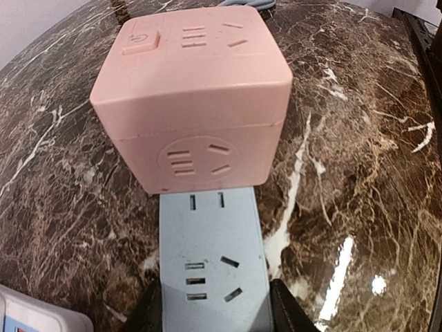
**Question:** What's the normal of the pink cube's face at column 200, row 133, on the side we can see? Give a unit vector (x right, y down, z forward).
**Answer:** [0.07, 0.84, -0.53]

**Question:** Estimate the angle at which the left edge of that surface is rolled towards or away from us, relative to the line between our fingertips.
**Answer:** Towards by 3°

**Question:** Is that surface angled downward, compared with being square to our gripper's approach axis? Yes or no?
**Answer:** Yes

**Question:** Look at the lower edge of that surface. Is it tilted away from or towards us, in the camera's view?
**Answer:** Away

